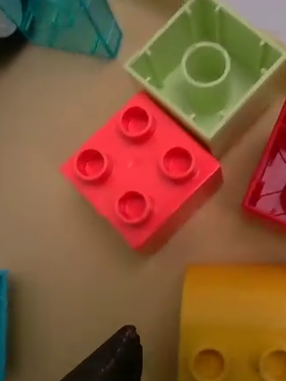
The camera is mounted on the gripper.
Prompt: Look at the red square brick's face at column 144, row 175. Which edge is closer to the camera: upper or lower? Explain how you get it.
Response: Normal (right, down, forward): (-0.24, -0.12, -0.96)
Result: The lower edge.

